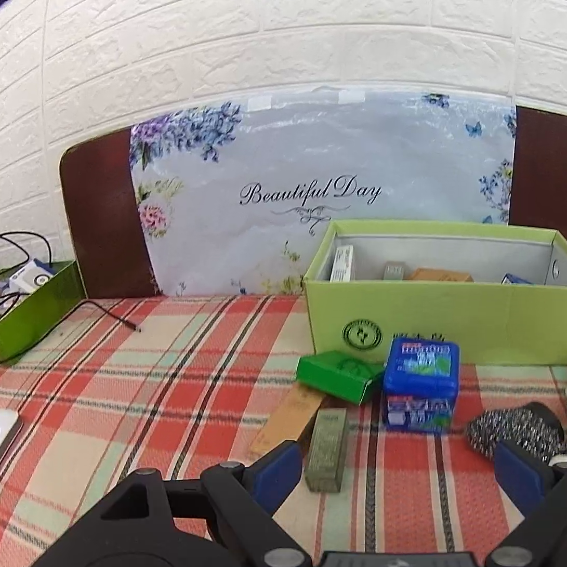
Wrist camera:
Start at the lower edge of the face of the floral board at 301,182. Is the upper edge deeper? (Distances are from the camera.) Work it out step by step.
Normal (right, down, forward): x=-0.24, y=0.43, z=-0.87
Result: Nope
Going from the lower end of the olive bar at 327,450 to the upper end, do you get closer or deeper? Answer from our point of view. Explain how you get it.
Ends: upper 333,406; lower 321,493
Axis, lower to upper (right, down, forward): x=0.23, y=-0.51, z=0.83
Result: Deeper
